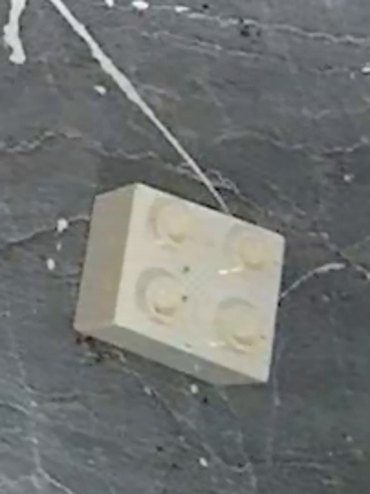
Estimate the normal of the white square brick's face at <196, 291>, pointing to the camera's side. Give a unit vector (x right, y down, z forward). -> x=0.47, y=-0.14, z=-0.87
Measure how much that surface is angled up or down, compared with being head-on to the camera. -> 8° up
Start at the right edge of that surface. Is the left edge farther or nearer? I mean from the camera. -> nearer
